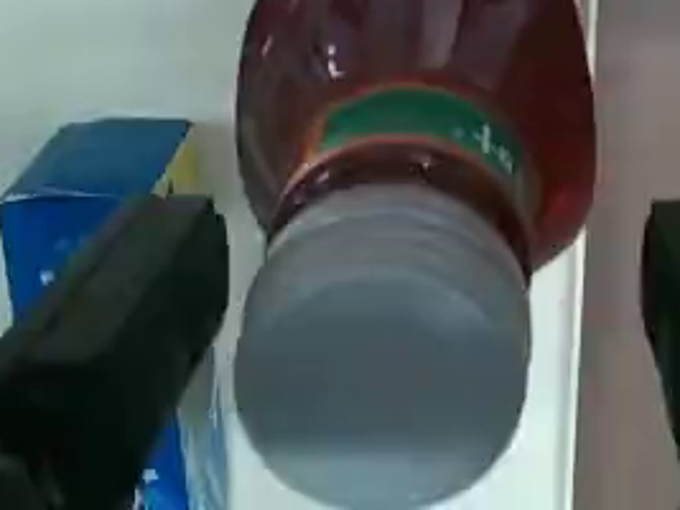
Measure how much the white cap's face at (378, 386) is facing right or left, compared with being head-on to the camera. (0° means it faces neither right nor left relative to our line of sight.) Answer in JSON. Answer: {"direction": "left", "degrees": 6}
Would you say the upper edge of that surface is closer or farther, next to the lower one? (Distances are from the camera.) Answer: Closer.
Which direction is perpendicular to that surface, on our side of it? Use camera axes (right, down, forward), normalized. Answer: (-0.13, 0.48, -0.87)
